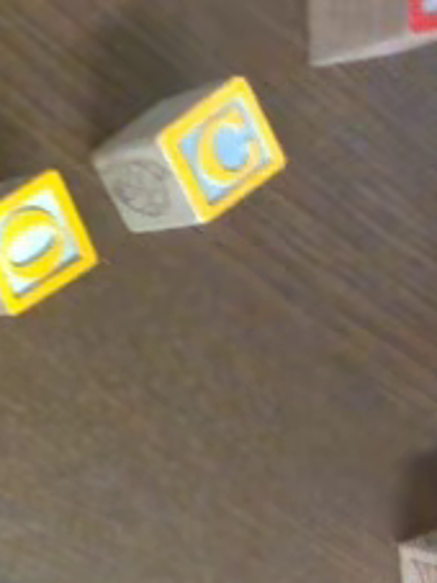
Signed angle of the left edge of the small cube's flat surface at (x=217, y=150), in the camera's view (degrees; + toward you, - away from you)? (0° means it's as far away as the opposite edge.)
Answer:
41
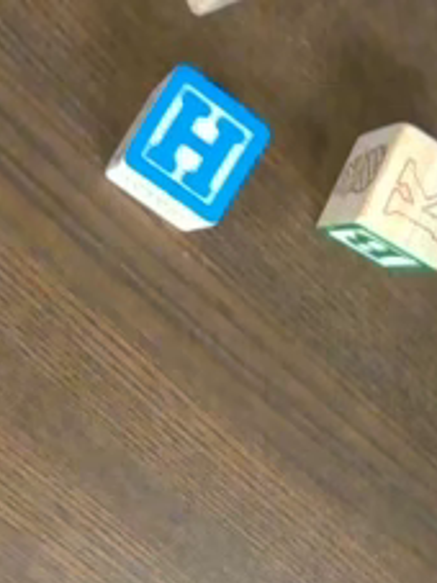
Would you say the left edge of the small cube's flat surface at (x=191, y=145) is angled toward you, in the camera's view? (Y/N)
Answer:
Y
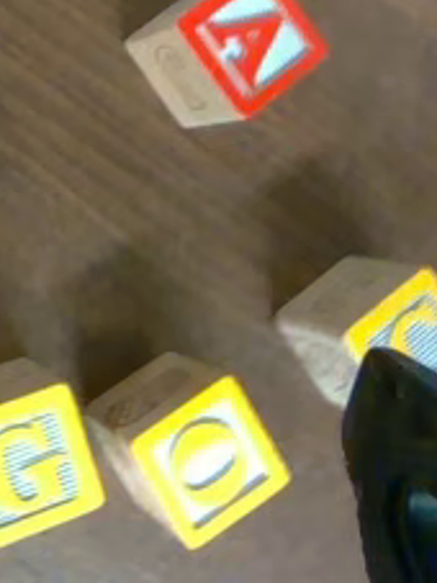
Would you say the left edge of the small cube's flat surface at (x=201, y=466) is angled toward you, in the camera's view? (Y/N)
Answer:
Y
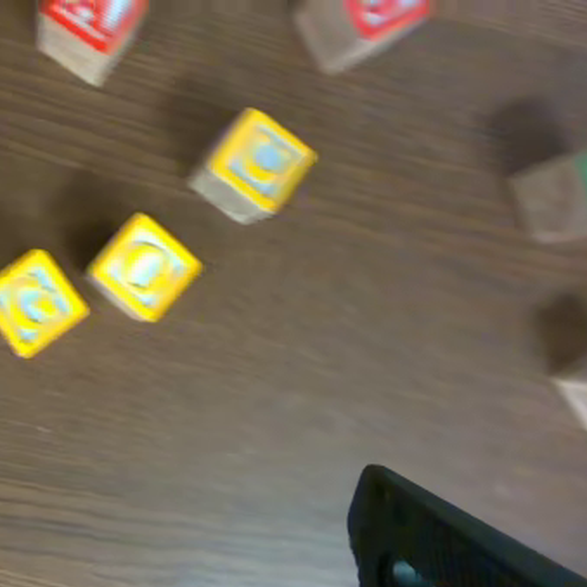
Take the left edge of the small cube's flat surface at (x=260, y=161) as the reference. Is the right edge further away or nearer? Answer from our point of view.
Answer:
further away
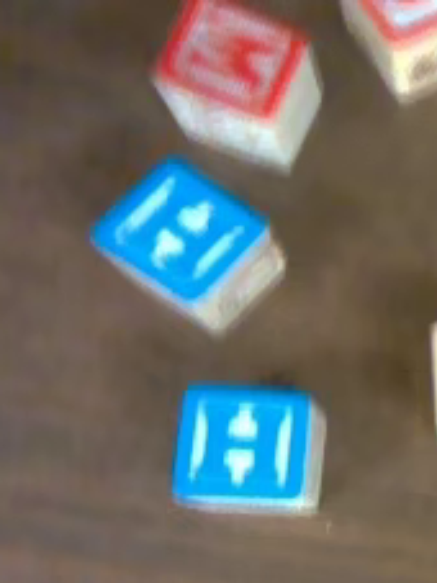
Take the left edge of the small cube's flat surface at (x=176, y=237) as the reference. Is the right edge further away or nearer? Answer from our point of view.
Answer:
nearer
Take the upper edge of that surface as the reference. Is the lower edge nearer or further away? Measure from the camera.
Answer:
nearer
